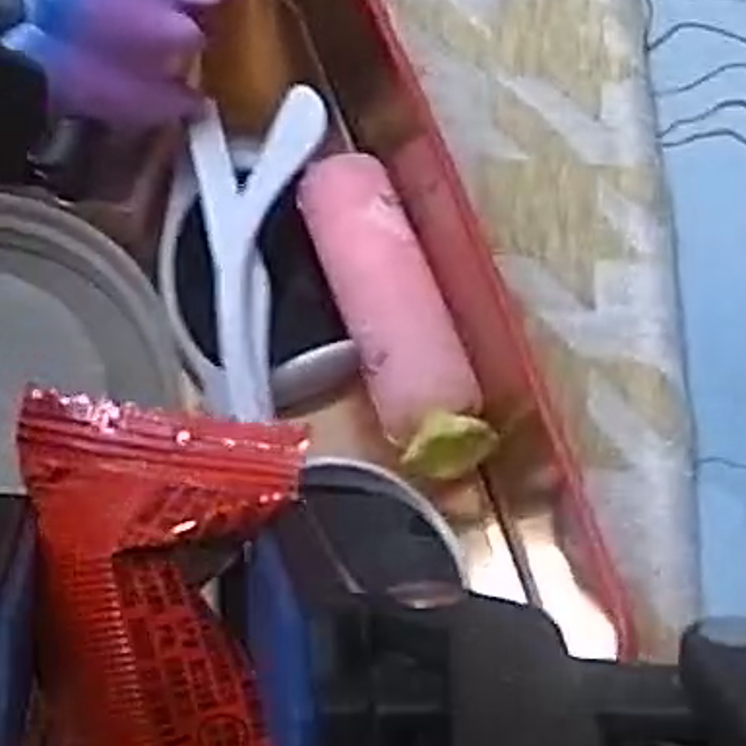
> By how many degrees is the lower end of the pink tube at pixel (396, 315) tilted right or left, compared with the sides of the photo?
right by 23 degrees
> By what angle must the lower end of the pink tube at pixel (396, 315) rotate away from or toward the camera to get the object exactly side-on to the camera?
turn it away from the camera by 28 degrees
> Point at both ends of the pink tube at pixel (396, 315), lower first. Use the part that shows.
(462, 476) and (328, 156)
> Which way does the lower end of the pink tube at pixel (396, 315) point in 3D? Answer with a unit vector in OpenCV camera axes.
[0.33, 0.84, -0.43]
